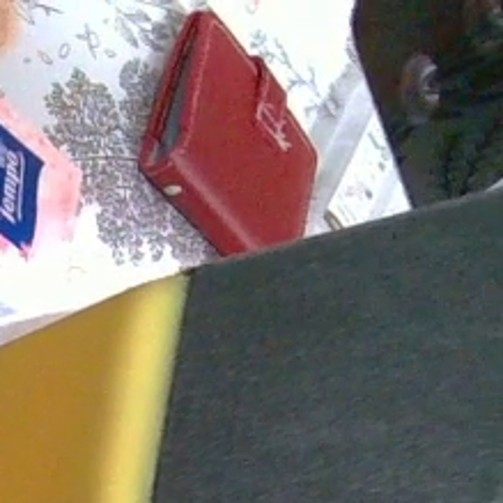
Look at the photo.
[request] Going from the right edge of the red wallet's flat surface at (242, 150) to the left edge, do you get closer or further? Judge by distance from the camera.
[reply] Closer
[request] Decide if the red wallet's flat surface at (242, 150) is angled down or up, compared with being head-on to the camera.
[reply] Up
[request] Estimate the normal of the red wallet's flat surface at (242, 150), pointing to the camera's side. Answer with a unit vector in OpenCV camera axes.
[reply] (0.87, -0.16, -0.47)
